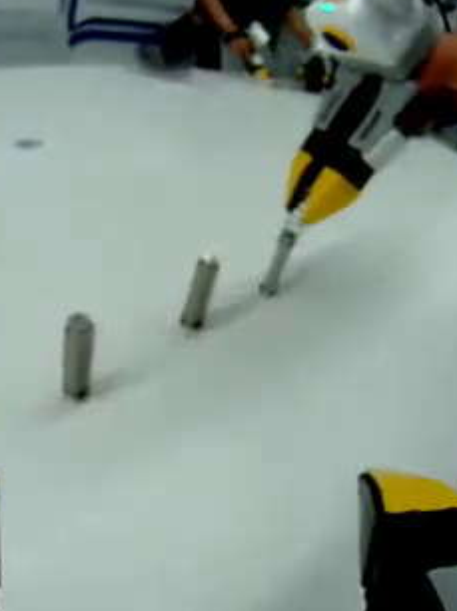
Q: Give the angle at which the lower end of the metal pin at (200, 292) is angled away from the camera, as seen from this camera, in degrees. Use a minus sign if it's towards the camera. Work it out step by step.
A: Ends: lower (189, 329); upper (210, 255)
Axis, upper to lower (right, down, forward): x=-0.26, y=0.76, z=0.60
Result: 37
